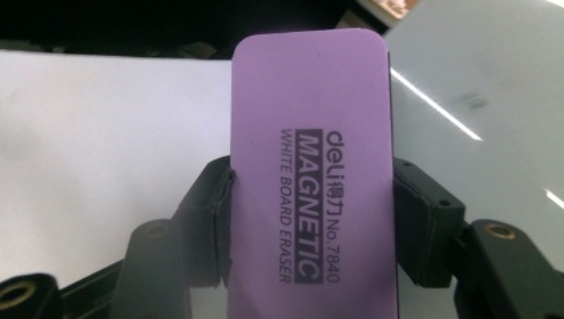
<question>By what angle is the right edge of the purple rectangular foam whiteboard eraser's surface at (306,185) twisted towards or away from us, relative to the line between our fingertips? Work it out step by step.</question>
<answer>Normal (right, down, forward): x=-0.14, y=-0.09, z=-0.99
Line between the fingertips: x=1.00, y=0.01, z=0.01
Result: towards us by 9 degrees</answer>
